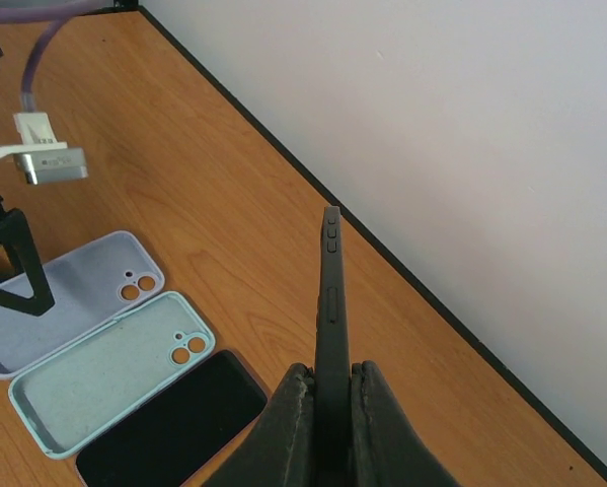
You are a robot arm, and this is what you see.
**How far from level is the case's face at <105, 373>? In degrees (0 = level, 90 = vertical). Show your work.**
Normal (right, down, forward): [0.31, -0.56, -0.77]
Up: [0.33, -0.55, -0.77]
Result: 1°.

